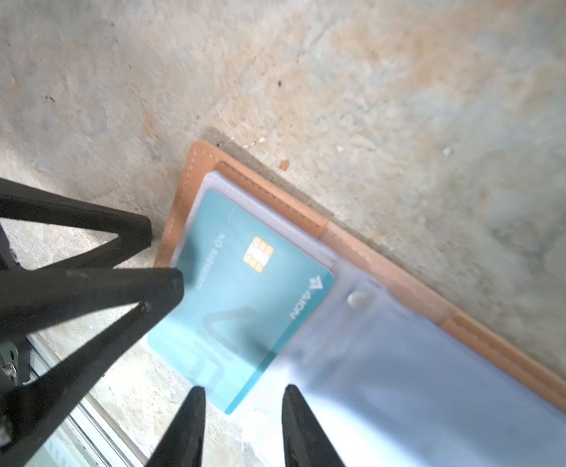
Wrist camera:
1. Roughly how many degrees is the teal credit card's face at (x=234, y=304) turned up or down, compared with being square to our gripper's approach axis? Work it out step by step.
Normal (right, down, forward): (-0.26, 0.22, -0.94)
Fingers: (-0.16, -0.39, 0.91)
Result: up by 9 degrees
